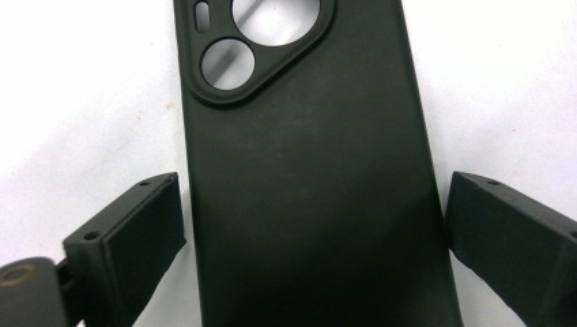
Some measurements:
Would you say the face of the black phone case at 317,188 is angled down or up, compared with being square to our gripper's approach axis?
Up.
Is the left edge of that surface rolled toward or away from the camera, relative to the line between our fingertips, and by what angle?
Away from the camera by 4 degrees.
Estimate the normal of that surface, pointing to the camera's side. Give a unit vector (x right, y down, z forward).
x=-0.06, y=-0.09, z=-0.99
